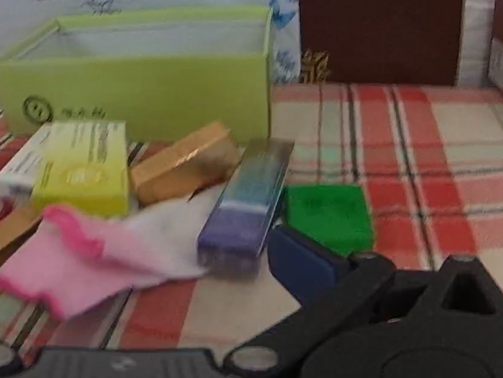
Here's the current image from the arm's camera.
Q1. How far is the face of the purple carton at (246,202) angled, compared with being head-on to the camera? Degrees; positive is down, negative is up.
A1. -54

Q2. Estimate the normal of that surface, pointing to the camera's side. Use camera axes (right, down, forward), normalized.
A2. [0.04, -0.83, -0.56]

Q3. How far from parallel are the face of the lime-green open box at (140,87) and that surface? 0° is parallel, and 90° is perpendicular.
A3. 85°

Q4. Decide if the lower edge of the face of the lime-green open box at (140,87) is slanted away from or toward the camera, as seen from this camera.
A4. away

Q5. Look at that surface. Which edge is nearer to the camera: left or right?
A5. right

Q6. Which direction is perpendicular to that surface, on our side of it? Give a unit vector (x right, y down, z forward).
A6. [-0.10, 0.63, -0.77]

